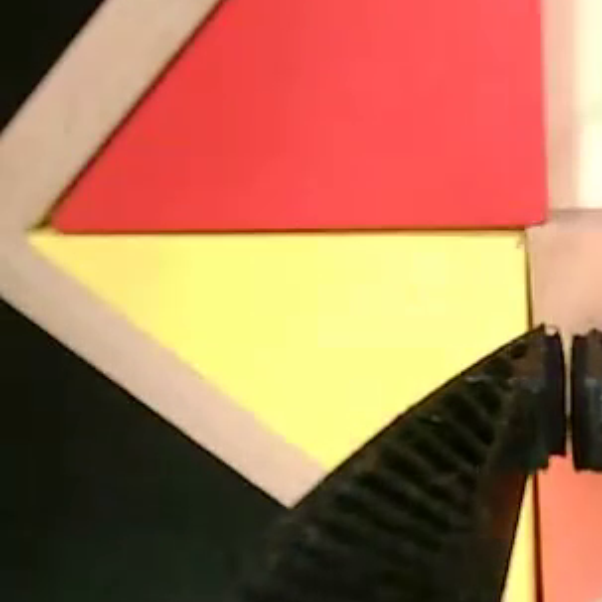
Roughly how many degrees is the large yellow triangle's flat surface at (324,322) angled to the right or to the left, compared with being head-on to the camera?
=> left by 14°
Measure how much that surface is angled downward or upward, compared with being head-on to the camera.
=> down by 24°
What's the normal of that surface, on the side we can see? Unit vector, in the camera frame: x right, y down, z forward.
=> (-0.25, 0.38, -0.89)
